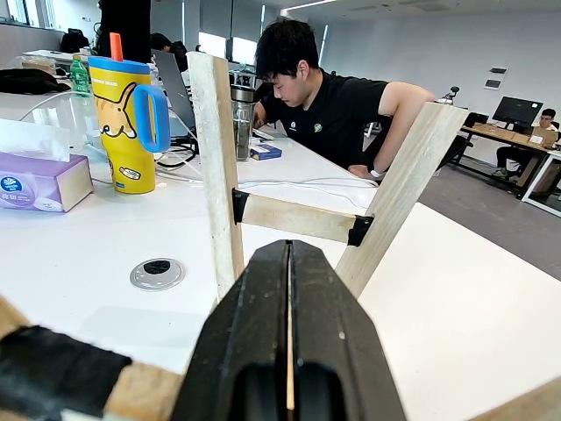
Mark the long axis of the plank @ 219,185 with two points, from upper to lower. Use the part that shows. 206,53 and 230,297
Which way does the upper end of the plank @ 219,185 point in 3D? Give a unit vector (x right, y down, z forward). x=-0.01, y=-0.95, z=-0.30
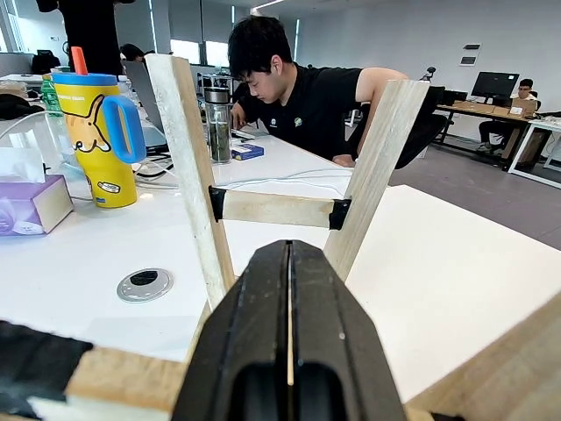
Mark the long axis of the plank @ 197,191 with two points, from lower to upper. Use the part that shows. 224,305 and 165,54
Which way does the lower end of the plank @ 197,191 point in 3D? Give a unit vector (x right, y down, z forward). x=0.08, y=0.92, z=0.37
